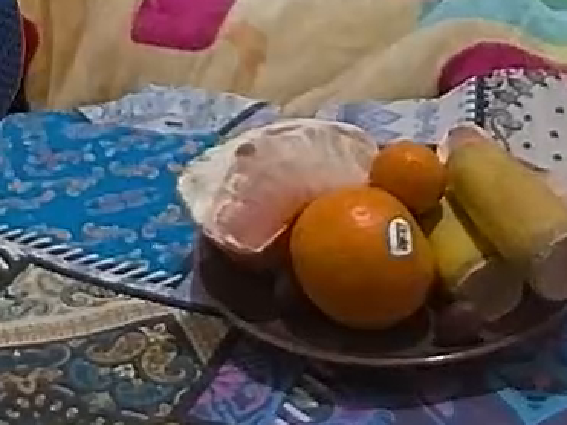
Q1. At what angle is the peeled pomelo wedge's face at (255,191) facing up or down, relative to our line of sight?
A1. 30° up

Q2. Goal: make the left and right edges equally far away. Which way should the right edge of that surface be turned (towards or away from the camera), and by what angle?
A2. turn it 23° towards the camera

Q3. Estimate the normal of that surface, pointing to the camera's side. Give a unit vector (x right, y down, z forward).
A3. (0.36, -0.45, -0.81)

